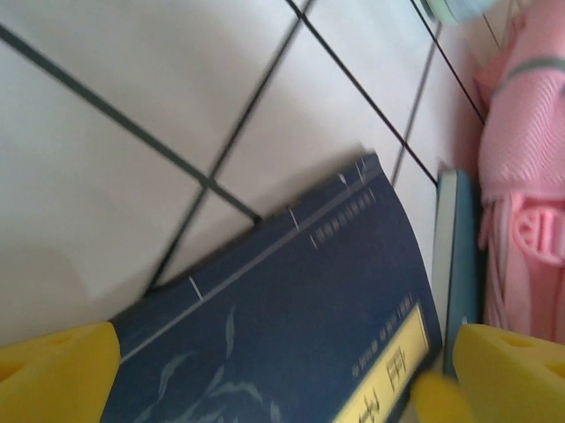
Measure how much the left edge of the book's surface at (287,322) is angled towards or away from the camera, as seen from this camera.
39° towards

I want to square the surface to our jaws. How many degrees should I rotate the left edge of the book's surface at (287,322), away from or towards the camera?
Turn it 39° away from the camera

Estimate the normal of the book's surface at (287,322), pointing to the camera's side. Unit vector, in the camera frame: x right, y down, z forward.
x=0.62, y=-0.13, z=-0.77

